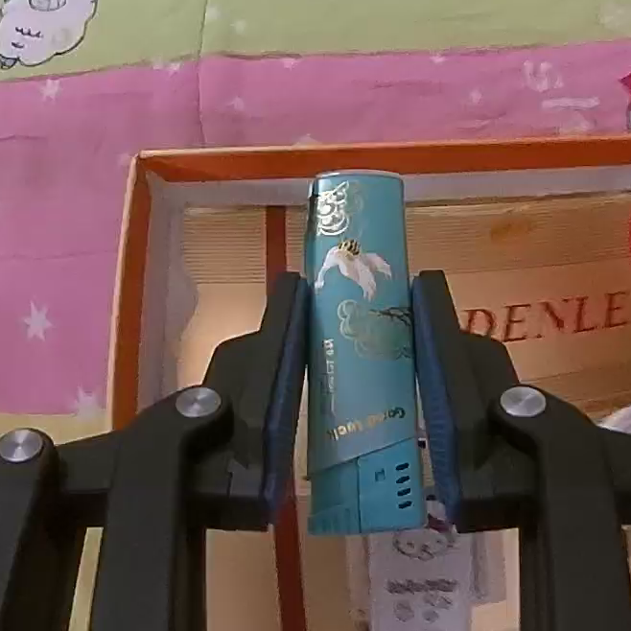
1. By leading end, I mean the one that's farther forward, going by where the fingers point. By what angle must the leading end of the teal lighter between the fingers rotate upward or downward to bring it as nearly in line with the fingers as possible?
turn it down by 36°
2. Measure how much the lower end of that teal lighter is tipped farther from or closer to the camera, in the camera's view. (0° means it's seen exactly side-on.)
closer by 19°
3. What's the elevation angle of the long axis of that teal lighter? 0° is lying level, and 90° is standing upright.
3°
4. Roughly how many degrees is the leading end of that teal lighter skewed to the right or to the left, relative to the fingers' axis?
left by 3°
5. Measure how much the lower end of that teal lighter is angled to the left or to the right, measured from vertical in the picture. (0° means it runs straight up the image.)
right by 3°
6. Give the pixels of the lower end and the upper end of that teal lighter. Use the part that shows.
[365, 533] and [349, 171]
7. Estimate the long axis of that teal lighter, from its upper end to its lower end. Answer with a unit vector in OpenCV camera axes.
(0.00, 0.93, -0.36)
